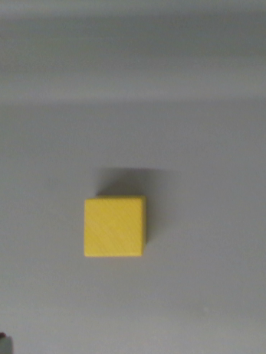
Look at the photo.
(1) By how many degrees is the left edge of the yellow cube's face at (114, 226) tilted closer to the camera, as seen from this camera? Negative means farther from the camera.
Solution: -7
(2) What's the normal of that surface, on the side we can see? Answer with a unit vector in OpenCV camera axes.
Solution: [-0.07, 0.02, -1.00]
